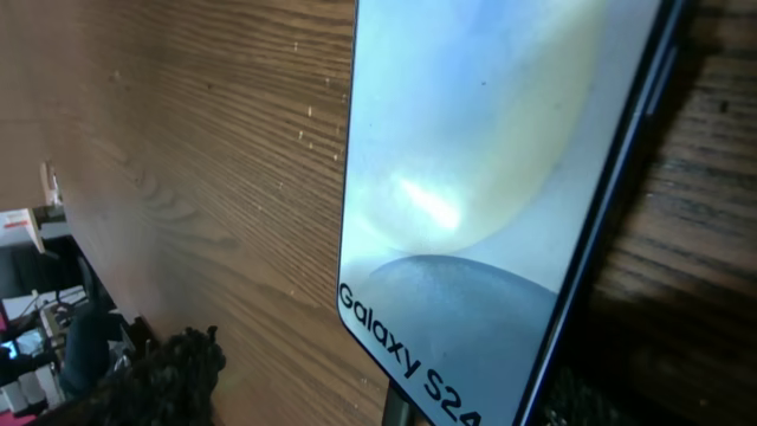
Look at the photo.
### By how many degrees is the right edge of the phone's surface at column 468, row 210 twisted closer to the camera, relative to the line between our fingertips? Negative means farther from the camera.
47

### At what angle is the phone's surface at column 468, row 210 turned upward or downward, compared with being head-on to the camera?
8° down.

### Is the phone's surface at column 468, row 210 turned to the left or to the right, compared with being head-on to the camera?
Left.

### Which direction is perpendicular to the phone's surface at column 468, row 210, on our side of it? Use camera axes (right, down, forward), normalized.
x=-0.73, y=0.12, z=-0.68

